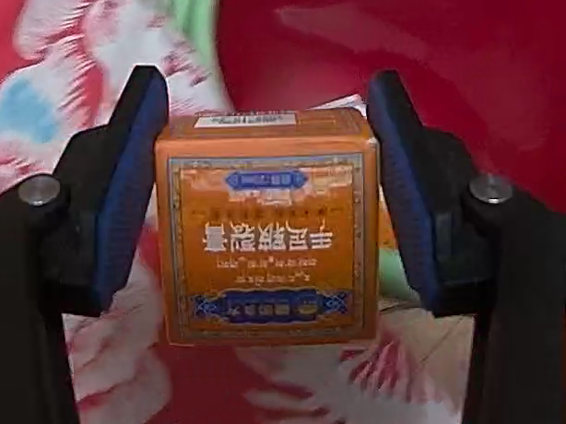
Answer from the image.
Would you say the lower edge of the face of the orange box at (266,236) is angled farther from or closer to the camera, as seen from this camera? farther
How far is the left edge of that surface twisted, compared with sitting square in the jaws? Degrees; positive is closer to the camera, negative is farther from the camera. -1
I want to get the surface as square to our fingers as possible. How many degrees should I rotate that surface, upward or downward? turn it 29 degrees down
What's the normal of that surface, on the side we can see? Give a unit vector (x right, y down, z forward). [0.01, 0.24, -0.97]
